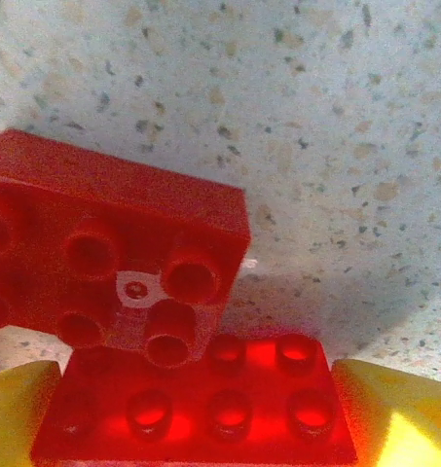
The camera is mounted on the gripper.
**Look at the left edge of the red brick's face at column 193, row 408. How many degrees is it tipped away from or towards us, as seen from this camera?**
2 deg towards us

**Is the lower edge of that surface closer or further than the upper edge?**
closer

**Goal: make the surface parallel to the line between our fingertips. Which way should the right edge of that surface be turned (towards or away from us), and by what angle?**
turn it 2 deg towards us

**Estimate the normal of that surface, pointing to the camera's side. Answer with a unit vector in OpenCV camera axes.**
[0.08, -0.76, -0.64]

